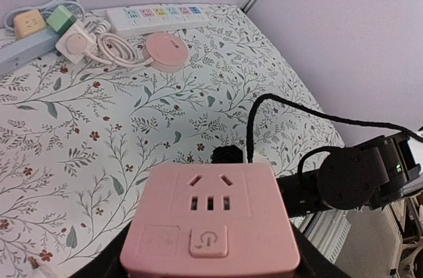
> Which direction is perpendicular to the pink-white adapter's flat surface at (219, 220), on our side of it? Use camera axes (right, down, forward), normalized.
(0.03, -0.83, -0.55)
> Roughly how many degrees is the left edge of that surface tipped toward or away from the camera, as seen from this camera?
toward the camera by 4°
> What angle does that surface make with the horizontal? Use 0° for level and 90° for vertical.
38°
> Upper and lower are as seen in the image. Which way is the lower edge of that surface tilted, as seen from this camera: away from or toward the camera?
toward the camera
